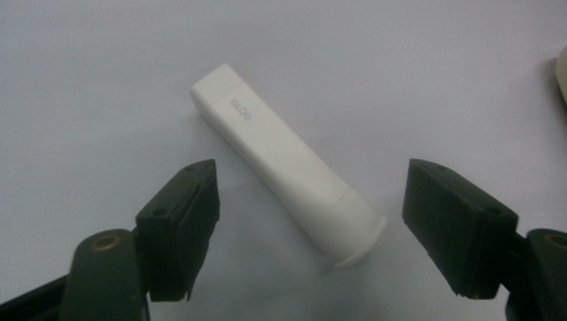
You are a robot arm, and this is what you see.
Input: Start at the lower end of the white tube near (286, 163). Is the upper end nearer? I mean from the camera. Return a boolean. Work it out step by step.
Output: Ends: upper (203, 75); lower (369, 251)
Axis, lower to upper (right, down, forward): (-0.67, -0.72, 0.18)
Result: false
